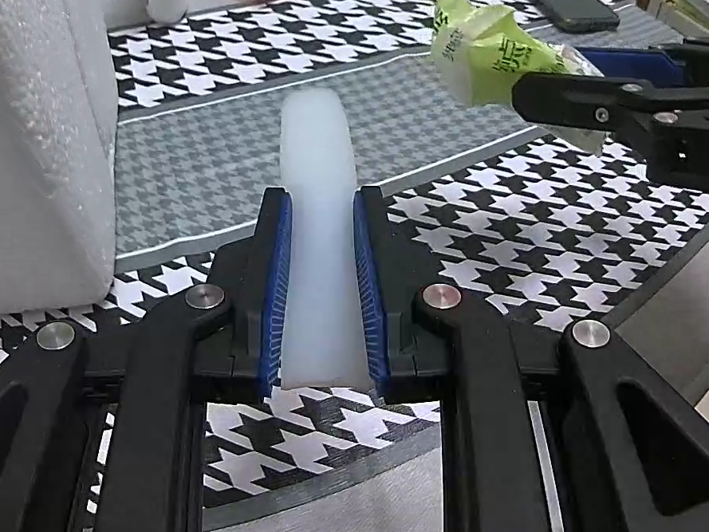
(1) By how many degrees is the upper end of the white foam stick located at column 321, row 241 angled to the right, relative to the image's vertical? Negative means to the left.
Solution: -3
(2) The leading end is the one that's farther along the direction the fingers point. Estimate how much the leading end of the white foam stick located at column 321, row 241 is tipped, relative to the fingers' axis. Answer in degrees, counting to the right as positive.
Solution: -2
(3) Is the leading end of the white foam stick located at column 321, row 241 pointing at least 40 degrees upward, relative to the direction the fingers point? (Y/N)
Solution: N
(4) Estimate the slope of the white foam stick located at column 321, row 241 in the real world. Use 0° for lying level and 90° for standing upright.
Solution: 2 degrees.
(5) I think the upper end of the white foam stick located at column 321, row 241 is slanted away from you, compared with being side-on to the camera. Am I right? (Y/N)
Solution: Y
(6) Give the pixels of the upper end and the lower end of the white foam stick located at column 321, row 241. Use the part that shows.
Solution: column 312, row 87 and column 330, row 394
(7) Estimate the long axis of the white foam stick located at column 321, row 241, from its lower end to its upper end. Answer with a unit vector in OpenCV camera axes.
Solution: [-0.09, -0.85, 0.52]
